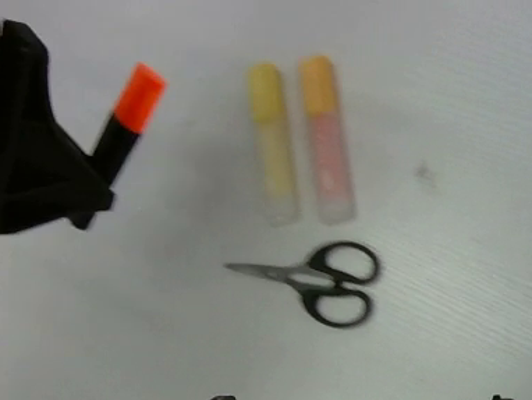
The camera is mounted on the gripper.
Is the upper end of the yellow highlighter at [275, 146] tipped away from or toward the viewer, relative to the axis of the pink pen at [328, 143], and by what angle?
Away by 4 degrees.
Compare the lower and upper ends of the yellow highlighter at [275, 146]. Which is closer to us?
Lower.
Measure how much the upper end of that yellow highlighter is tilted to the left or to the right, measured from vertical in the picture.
Left by 9 degrees.
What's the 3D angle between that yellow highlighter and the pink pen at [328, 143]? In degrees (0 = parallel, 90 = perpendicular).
4 degrees.
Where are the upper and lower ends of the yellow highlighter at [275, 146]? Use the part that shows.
[262, 63] and [287, 223]
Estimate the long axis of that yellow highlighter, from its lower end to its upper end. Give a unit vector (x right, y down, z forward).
x=-0.13, y=-0.96, z=0.25
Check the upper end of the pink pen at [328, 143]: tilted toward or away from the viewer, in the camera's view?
Away.
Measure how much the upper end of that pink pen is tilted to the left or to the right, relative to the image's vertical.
Left by 7 degrees.
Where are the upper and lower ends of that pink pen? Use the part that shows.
[316, 56] and [338, 222]
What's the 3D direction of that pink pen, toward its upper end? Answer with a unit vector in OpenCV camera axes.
x=-0.12, y=-0.98, z=0.18
